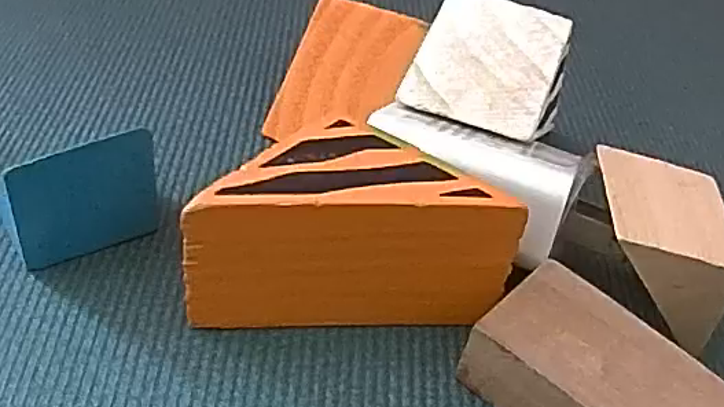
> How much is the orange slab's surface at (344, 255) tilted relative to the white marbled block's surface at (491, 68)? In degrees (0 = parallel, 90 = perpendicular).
70°
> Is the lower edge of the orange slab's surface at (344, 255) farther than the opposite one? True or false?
true
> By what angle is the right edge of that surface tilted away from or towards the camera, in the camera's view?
10° away
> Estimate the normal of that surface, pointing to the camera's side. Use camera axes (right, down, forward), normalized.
(0.16, 0.57, -0.80)
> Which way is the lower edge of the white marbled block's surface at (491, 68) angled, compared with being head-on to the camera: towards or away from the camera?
towards
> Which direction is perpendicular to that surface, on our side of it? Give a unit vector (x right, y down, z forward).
(-0.03, -0.55, -0.83)
